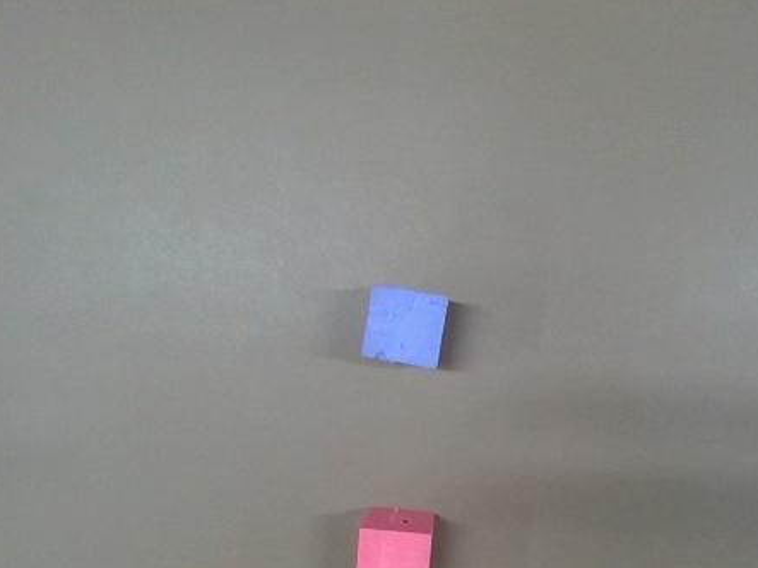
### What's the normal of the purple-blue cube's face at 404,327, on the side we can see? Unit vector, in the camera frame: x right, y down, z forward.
(-0.09, -0.07, -0.99)

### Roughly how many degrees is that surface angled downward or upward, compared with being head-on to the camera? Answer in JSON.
{"direction": "up", "degrees": 1}

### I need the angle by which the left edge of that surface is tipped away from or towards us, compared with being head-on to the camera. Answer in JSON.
{"direction": "away", "degrees": 3}

